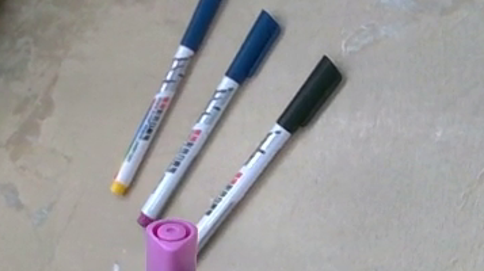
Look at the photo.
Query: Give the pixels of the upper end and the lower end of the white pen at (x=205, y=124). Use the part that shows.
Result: (x=274, y=17) and (x=141, y=225)
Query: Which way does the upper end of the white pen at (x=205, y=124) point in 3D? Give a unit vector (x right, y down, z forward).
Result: x=0.55, y=-0.84, z=0.01
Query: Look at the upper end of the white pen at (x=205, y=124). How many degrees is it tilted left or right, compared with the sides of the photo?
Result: 33 deg right
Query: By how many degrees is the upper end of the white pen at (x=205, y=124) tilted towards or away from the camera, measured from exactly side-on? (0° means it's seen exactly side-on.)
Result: 0 deg
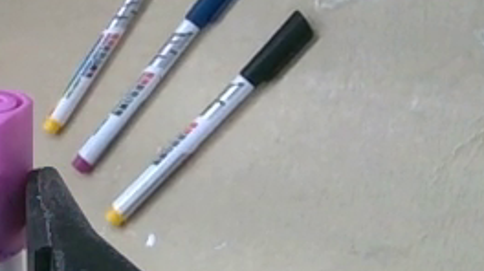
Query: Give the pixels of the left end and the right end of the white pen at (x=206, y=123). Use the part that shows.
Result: (x=108, y=221) and (x=309, y=20)
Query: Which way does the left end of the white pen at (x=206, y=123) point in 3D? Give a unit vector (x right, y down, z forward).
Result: x=-0.70, y=0.71, z=0.02
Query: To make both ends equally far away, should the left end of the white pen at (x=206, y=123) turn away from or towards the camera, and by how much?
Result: Turn it 2 deg towards the camera
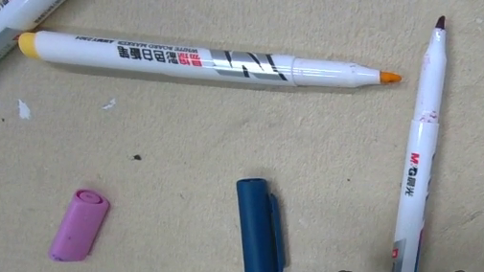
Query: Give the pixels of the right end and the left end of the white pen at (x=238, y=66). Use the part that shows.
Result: (x=400, y=80) and (x=19, y=46)
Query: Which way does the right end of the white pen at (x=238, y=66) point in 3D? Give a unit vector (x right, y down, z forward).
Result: x=0.91, y=0.06, z=-0.42
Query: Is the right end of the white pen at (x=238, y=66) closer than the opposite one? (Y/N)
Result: Y
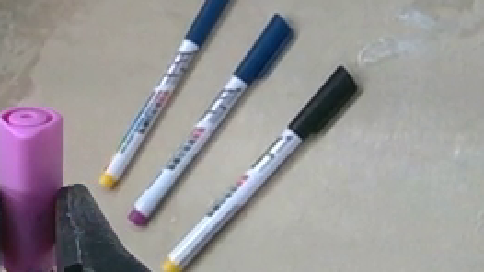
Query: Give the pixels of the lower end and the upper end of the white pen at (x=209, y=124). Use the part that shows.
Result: (x=132, y=222) and (x=287, y=21)
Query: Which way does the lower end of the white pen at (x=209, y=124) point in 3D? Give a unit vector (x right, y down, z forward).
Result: x=-0.60, y=0.80, z=-0.04
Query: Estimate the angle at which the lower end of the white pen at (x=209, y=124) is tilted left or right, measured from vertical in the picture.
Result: 38 deg left
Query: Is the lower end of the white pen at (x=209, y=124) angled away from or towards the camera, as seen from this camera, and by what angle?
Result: 2 deg towards
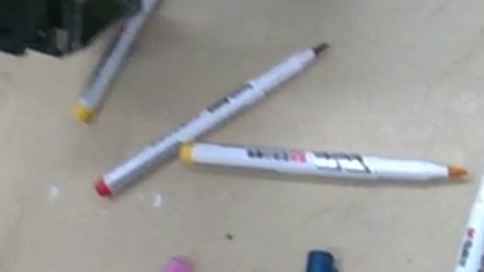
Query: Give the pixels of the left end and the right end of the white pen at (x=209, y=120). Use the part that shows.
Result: (x=97, y=192) and (x=326, y=44)
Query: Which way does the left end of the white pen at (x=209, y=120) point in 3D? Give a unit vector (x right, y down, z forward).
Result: x=-0.83, y=0.52, z=0.20
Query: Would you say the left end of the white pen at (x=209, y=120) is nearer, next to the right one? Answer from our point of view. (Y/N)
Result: N
